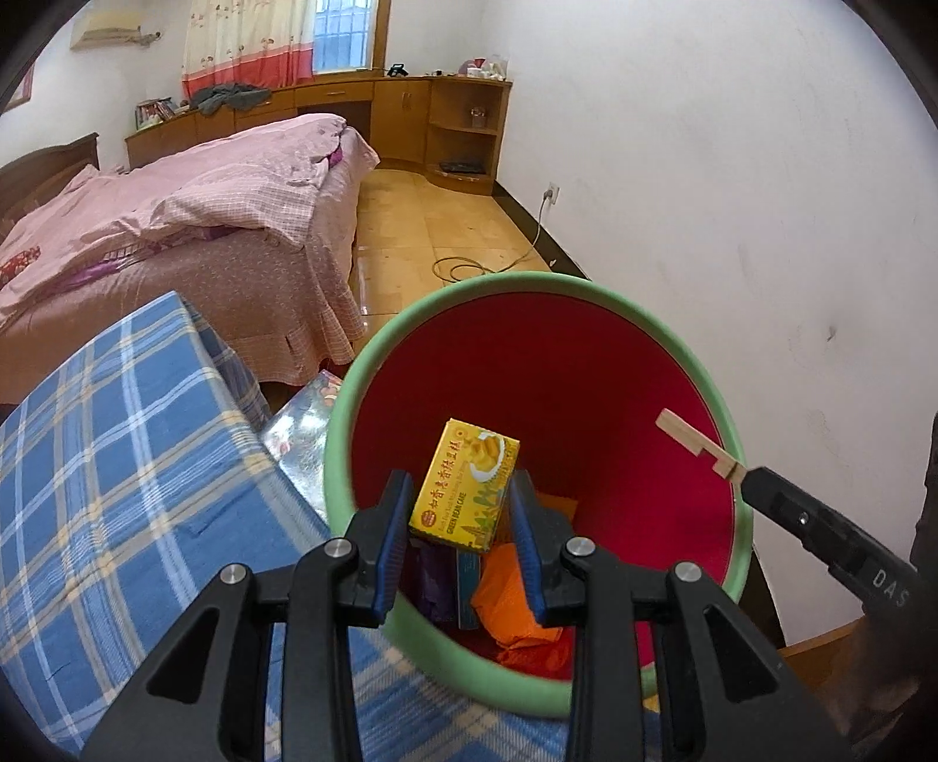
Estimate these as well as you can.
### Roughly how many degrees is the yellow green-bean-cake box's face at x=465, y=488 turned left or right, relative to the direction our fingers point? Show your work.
Normal (right, down, forward): (0.08, -0.45, -0.89)
Fingers: (-0.02, -0.25, 0.97)
Result: 4° right.

